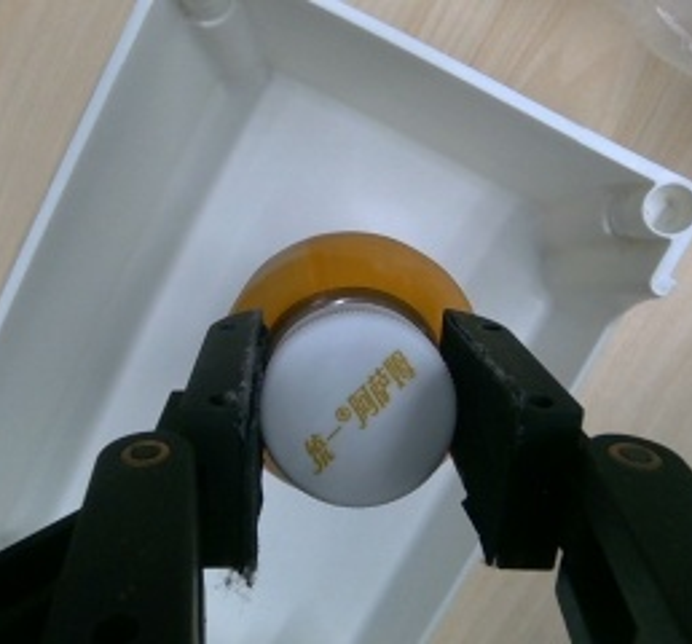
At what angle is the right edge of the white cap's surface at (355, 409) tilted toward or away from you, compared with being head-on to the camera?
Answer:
5 degrees away
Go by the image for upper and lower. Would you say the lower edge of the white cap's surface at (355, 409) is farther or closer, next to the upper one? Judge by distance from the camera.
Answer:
farther
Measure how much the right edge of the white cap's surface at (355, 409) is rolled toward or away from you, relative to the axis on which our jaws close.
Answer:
0 degrees
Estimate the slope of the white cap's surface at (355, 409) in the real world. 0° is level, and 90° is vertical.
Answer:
5 degrees
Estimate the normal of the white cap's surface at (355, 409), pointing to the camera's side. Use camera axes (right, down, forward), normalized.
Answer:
(0.07, 0.10, -0.99)
